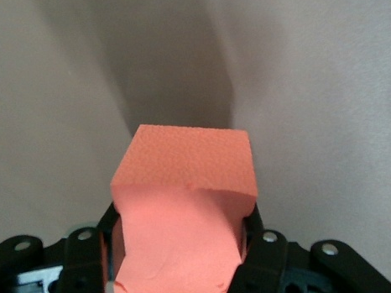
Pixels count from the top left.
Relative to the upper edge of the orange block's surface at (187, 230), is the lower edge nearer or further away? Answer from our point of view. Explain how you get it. Normal (right, down, forward): x=-0.05, y=0.44, z=-0.90
Result: further away
